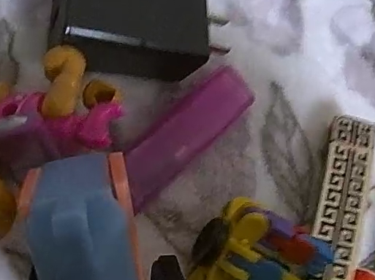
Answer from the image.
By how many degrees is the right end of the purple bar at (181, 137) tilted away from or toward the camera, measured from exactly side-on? 28 deg away.
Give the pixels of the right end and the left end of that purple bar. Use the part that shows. (242, 76) and (120, 198)
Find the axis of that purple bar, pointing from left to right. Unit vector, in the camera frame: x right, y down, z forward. x=0.63, y=-0.63, z=0.46
